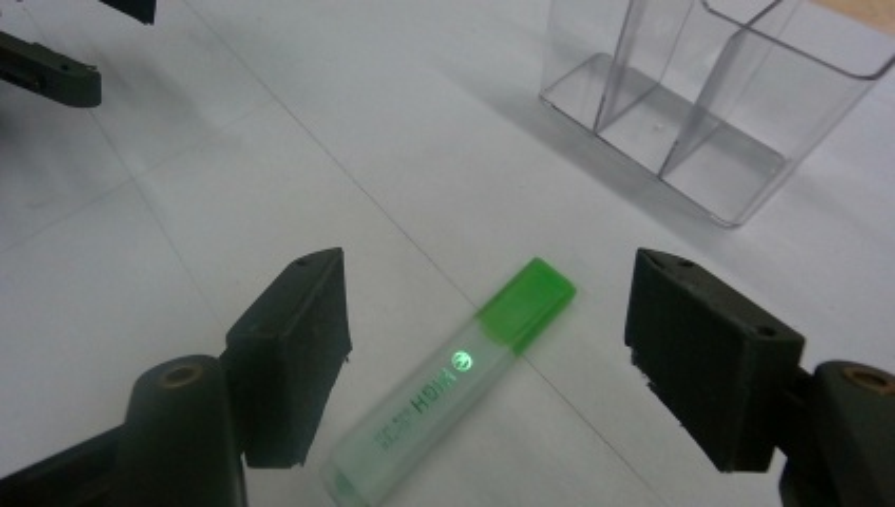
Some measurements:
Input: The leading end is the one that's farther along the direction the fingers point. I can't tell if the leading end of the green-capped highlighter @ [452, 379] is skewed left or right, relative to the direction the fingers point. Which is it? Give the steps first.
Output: Ends: right [559, 273]; left [332, 498]
Axis, left to right (right, down, forward): x=0.72, y=-0.62, z=0.32
Fingers: x=-0.01, y=-0.31, z=0.95
Result: Right
